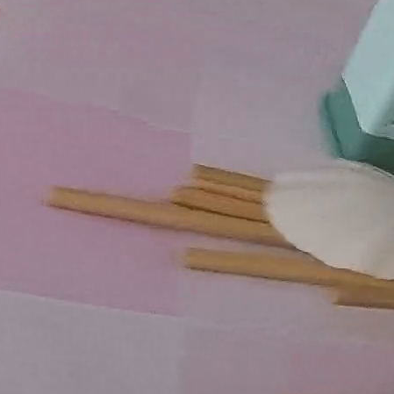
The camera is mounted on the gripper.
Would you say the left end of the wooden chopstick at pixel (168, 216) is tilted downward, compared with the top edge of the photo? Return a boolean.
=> False
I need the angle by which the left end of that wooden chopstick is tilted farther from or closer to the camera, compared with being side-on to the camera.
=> Closer to the camera by 1°.
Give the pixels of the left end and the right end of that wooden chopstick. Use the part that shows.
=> (46, 195) and (291, 240)
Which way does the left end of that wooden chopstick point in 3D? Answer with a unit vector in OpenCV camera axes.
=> x=-0.98, y=-0.20, z=-0.06
